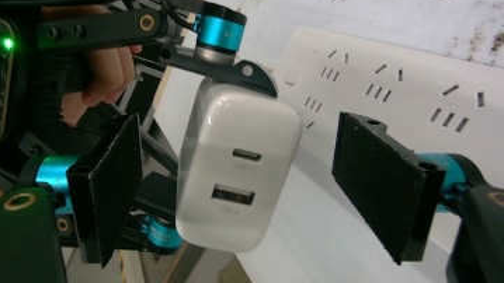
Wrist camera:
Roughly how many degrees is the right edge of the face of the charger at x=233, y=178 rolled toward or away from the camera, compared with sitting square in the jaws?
1 degree toward.
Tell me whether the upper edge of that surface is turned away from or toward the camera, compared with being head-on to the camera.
Toward.
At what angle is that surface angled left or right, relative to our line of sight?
5 degrees right.
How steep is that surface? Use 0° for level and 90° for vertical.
66 degrees.
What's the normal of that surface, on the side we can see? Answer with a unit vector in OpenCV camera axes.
x=0.13, y=0.34, z=-0.93
